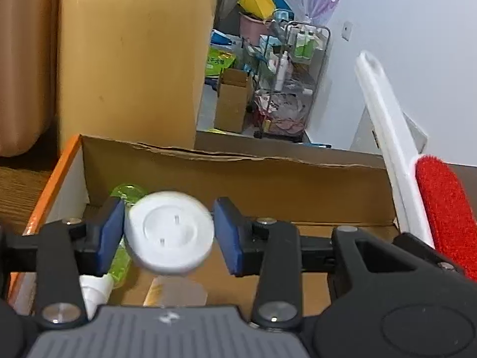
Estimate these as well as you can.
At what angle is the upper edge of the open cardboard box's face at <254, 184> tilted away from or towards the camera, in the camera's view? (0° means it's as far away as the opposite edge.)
Towards the camera by 36 degrees.

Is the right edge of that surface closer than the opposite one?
No.

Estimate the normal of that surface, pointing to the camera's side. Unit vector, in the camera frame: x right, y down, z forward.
x=0.15, y=0.57, z=-0.81

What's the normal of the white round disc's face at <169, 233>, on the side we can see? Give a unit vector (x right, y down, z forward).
x=0.18, y=-0.56, z=-0.81

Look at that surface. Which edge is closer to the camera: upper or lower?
The lower edge.

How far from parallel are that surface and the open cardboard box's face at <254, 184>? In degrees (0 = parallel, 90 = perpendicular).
69 degrees.

